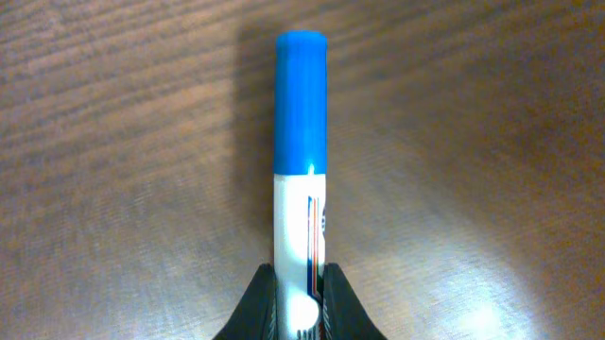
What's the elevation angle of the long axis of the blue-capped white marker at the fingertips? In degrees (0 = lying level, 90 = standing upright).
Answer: 4 degrees.
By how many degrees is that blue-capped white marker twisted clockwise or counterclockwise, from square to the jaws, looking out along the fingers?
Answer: 0 degrees.
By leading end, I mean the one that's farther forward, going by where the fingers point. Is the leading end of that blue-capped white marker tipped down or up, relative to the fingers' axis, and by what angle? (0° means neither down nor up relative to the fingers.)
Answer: 66 degrees up.
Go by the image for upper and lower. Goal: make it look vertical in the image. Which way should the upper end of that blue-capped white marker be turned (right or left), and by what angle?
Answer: Turn it 1 degree left.
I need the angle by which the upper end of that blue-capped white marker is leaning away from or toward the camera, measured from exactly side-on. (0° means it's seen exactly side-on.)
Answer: 5 degrees toward.
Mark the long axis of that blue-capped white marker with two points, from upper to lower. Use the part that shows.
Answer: x=302, y=31 and x=297, y=338
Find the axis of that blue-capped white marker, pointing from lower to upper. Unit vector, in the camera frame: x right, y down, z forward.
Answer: [0.02, -1.00, -0.03]
